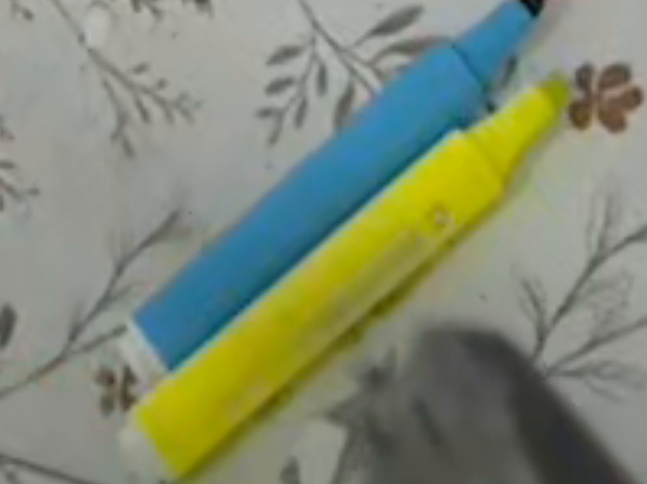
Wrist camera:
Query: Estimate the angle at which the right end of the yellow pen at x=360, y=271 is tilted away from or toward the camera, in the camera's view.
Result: 8 degrees away
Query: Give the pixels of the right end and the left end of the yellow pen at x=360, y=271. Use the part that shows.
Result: x=567, y=90 and x=150, y=454
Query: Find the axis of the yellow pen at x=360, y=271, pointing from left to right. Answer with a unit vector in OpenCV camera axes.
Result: [0.78, -0.62, 0.13]
